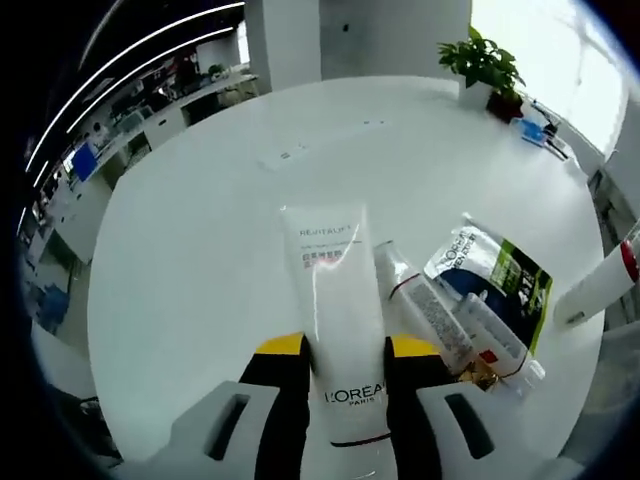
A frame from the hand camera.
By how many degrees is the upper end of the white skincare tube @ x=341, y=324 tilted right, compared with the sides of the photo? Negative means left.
-9
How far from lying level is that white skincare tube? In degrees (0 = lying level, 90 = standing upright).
27°
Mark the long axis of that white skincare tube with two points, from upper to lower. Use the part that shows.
x=323, y=200 and x=362, y=444
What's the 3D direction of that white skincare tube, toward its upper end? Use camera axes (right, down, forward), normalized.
x=-0.13, y=-0.97, z=0.19
